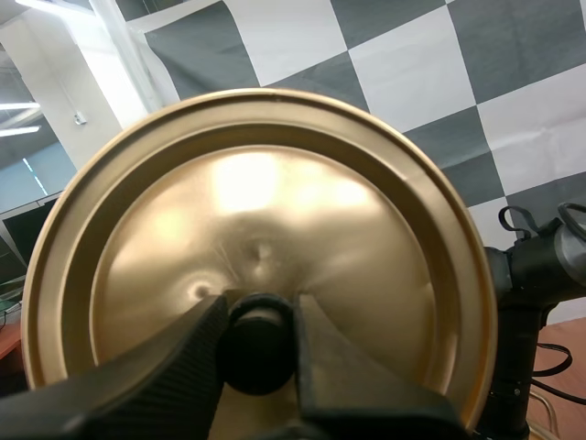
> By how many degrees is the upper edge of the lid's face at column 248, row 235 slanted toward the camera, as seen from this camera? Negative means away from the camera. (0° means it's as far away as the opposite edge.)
0
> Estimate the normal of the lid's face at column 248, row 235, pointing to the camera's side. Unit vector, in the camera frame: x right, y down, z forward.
x=0.02, y=-0.04, z=-1.00
